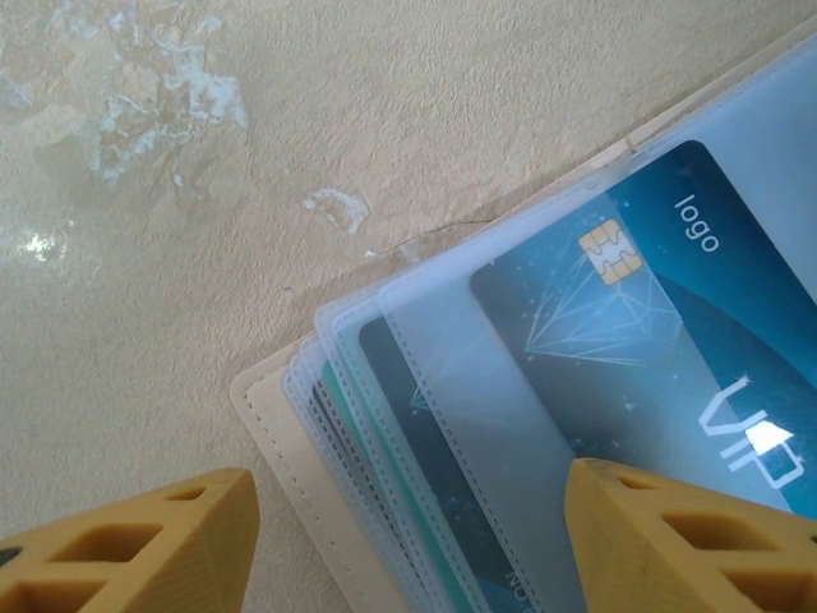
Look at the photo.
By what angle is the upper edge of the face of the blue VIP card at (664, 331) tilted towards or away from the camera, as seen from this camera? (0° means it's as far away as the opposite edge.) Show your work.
Normal (right, down, forward): (-0.08, -0.06, -1.00)
Result: 1° away from the camera
